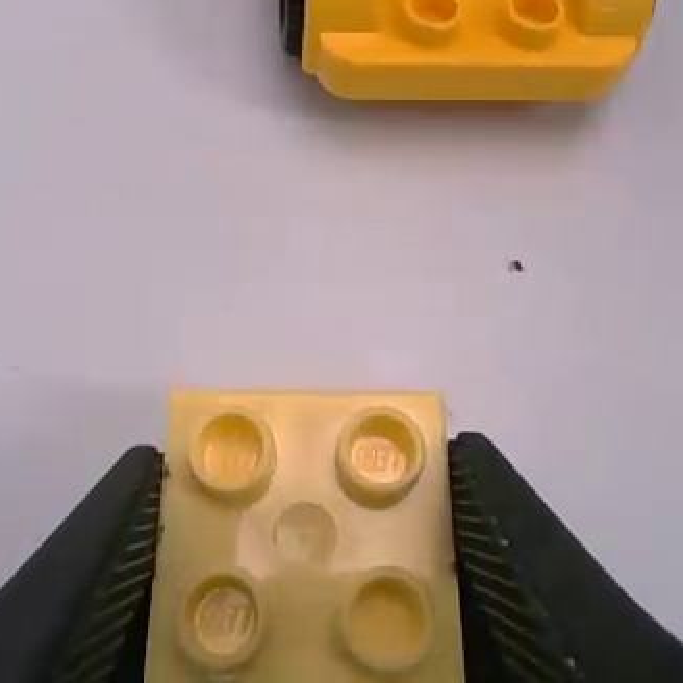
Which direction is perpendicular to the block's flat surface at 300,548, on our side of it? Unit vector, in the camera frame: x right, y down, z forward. (0.04, -0.33, -0.94)
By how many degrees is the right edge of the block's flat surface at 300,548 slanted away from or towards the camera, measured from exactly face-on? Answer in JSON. {"direction": "none", "degrees": 0}
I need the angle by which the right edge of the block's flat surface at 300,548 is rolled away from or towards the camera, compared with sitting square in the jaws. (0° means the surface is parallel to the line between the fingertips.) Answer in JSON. {"direction": "none", "degrees": 0}
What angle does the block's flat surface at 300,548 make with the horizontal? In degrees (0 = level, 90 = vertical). 3 deg
